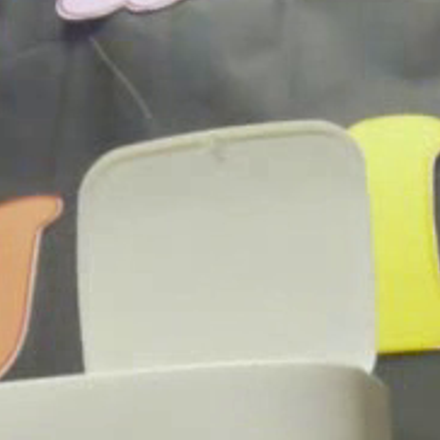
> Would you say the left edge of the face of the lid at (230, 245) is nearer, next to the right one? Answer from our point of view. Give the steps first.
Normal (right, down, forward): x=-0.32, y=-0.28, z=-0.91
Result: No
